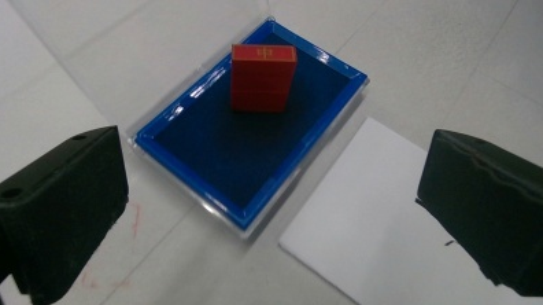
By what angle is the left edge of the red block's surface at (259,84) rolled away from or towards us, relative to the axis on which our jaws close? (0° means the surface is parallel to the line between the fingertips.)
0 deg

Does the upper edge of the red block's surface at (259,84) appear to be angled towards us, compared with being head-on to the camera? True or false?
true

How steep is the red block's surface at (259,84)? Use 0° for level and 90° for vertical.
89 deg

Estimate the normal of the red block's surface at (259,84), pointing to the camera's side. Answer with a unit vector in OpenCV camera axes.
[0.02, 0.87, -0.49]

